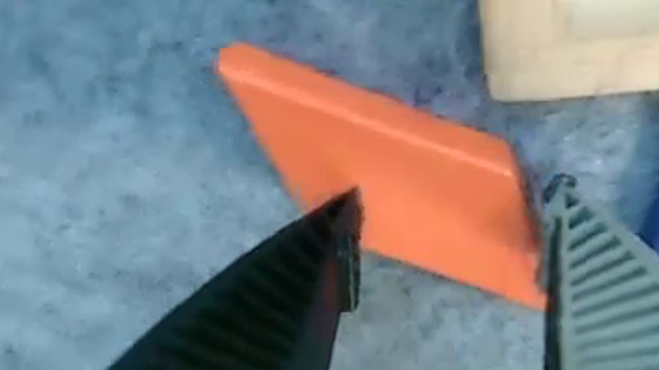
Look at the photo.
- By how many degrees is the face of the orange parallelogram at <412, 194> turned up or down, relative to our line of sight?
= 37 degrees down.
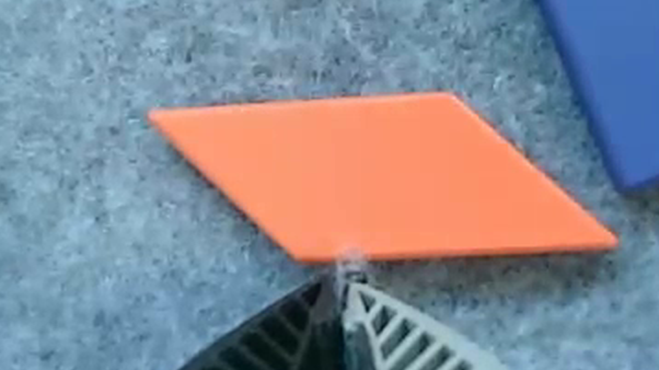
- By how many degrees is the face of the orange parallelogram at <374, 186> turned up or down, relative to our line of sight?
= 3 degrees up.
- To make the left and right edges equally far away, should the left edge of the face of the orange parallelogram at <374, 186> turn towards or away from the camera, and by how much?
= Turn it 7 degrees towards the camera.
